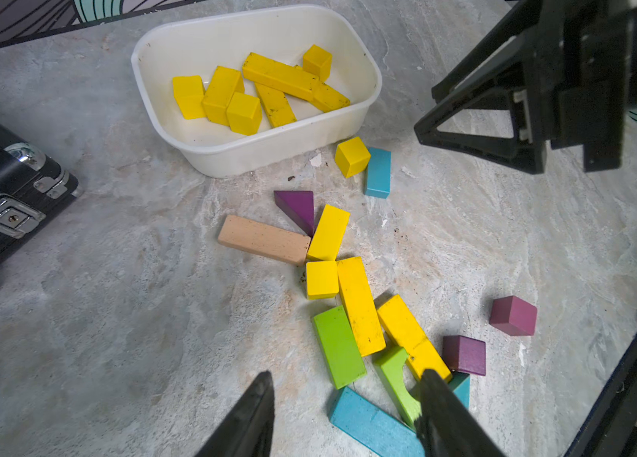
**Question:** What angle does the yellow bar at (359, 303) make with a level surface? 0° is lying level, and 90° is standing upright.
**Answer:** 0°.

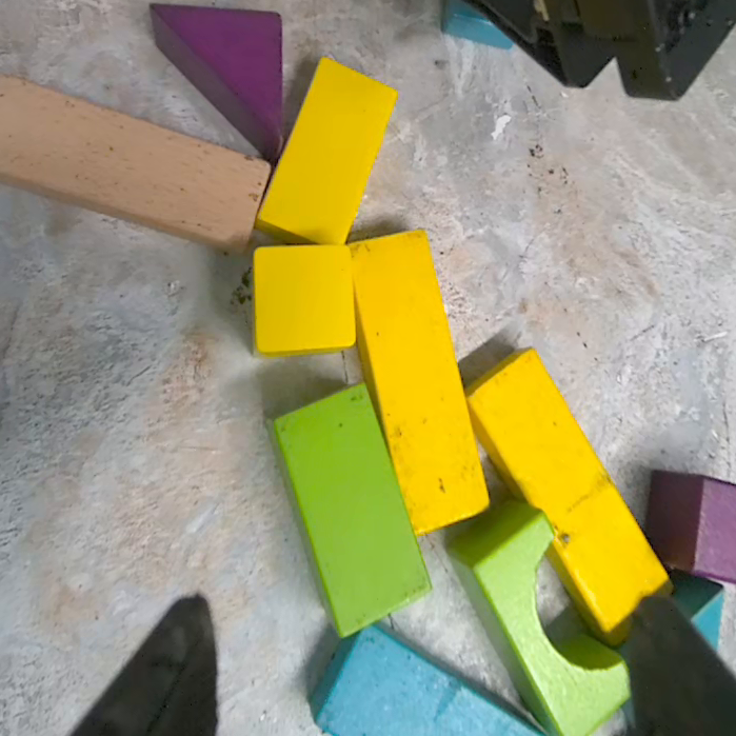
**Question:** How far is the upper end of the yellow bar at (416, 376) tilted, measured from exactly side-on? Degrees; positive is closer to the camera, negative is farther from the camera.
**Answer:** 1

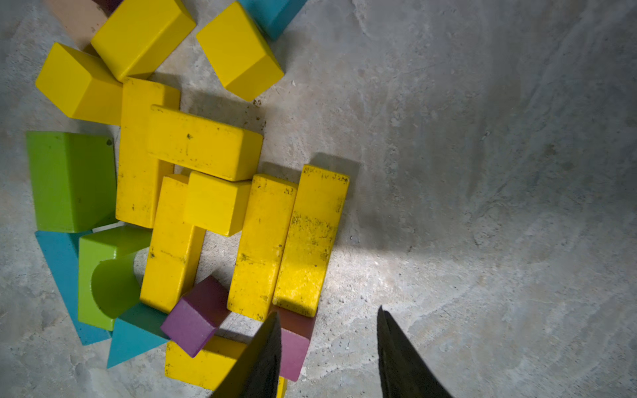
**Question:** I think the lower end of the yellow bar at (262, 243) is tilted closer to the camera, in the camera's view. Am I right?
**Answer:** No.

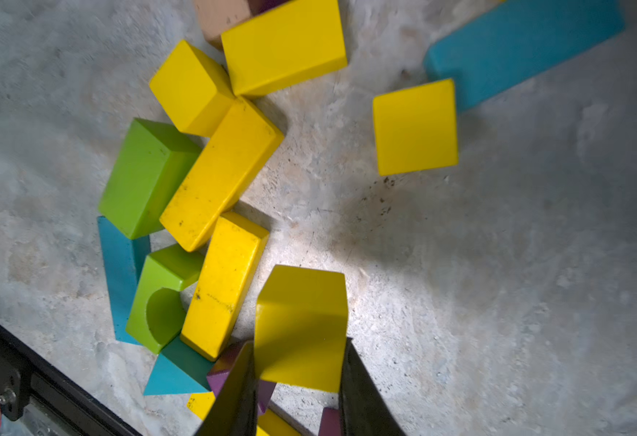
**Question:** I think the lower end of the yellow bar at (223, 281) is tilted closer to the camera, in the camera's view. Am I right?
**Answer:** No.

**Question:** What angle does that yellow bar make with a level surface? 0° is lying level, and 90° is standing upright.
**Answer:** 0°.

